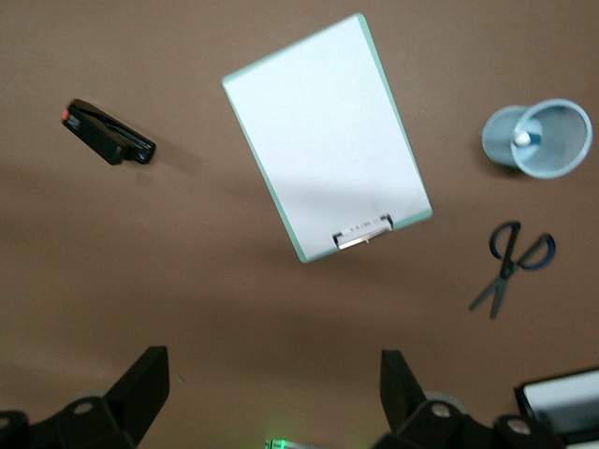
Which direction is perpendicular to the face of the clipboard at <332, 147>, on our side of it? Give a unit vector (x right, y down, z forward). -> x=-0.10, y=0.24, z=-0.97
